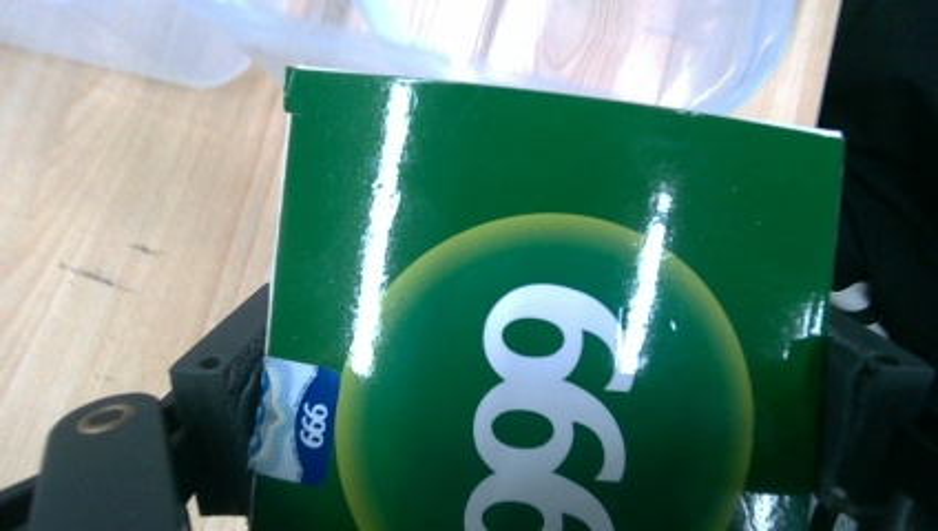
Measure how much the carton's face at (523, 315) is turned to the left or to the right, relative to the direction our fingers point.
0 deg
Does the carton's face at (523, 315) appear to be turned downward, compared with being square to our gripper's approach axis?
no
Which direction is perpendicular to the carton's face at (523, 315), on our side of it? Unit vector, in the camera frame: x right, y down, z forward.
x=0.00, y=0.01, z=-1.00
